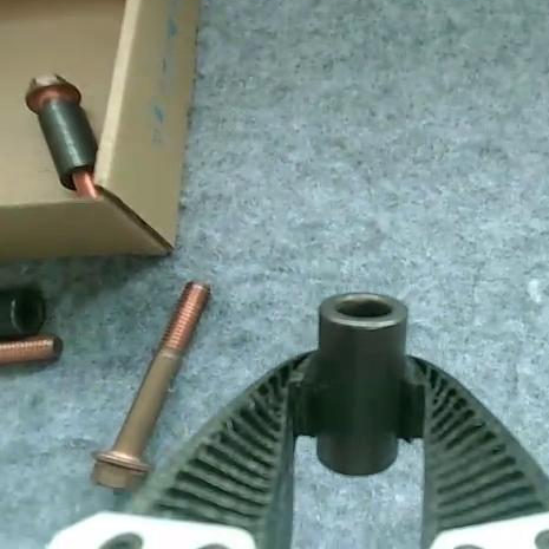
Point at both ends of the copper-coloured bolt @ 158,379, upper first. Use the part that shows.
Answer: 200,282 and 111,488
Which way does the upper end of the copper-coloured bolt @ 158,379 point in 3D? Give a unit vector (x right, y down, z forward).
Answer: [0.31, -0.88, 0.37]
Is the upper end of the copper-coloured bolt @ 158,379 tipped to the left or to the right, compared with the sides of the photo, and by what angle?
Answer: 23° right
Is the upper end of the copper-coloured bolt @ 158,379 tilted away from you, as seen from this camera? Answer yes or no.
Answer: yes
